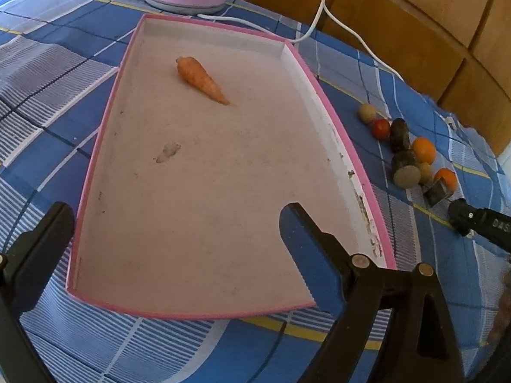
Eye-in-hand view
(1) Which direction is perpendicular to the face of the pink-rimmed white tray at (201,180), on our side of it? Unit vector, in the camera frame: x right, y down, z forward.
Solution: x=0.35, y=-0.52, z=-0.78
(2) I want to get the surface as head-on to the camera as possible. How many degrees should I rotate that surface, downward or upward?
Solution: turn it 34 degrees downward
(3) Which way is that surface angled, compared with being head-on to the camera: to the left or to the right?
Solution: to the right
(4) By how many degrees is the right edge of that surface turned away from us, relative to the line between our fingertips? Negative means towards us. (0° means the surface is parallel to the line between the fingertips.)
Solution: 7
